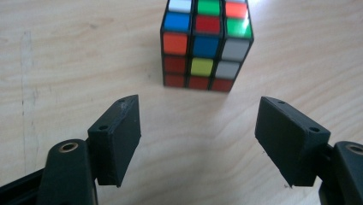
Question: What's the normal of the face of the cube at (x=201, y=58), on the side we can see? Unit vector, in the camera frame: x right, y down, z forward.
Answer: x=-0.09, y=0.84, z=-0.54

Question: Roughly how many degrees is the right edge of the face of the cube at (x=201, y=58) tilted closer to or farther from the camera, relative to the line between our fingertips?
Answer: 5 degrees closer

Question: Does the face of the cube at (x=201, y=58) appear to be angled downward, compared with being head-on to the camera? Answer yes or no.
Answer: yes

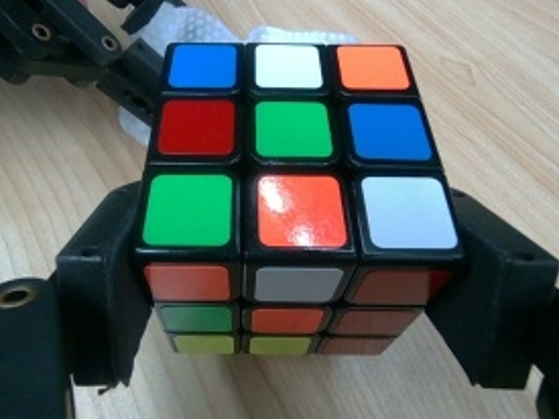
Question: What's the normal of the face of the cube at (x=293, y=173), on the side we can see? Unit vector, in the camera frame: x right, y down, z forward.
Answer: x=0.10, y=-0.50, z=-0.86

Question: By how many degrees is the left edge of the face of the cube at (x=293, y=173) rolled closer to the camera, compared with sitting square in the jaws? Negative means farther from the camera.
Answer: 1

